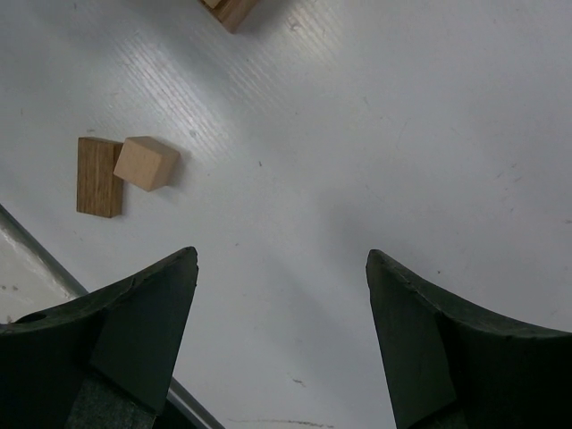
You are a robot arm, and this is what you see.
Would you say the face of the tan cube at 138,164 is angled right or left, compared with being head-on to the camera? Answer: left
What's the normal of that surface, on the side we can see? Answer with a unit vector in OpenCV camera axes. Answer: (-0.11, 0.22, -0.97)
